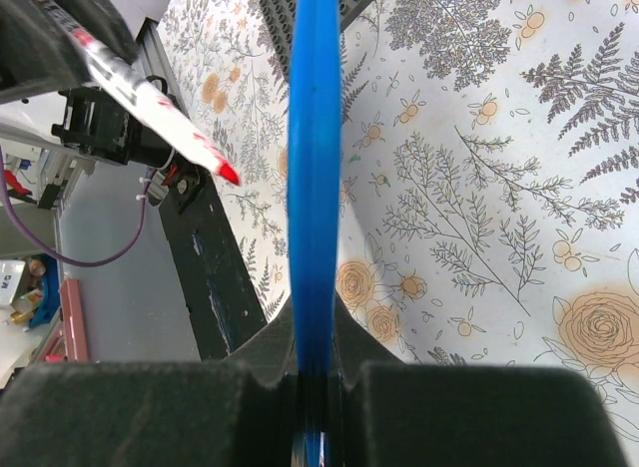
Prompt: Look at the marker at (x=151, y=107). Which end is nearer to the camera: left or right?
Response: right

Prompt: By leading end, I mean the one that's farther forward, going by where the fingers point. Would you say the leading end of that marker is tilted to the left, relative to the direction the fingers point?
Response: yes

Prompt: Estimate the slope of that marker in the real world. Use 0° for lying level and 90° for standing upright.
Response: 21 degrees

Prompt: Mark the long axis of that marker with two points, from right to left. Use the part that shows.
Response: (x=237, y=186) and (x=37, y=2)

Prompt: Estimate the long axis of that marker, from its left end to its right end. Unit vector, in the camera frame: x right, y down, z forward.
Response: [0.72, 0.64, -0.28]

